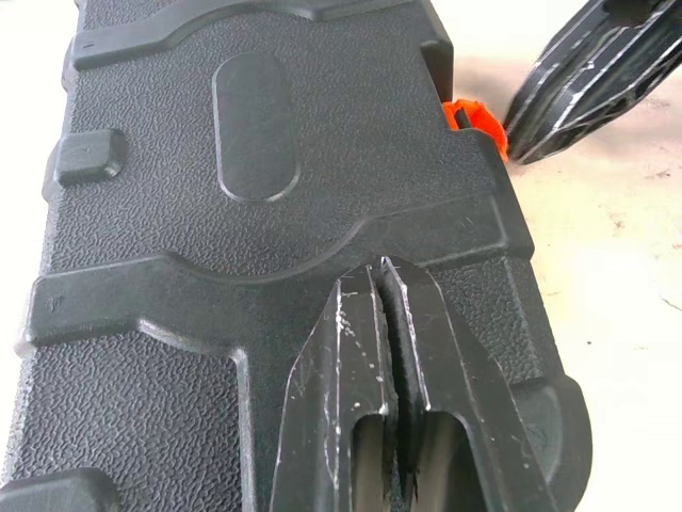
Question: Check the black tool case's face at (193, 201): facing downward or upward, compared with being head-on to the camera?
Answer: Up.

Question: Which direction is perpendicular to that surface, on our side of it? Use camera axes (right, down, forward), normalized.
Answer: x=-0.07, y=-0.47, z=-0.88

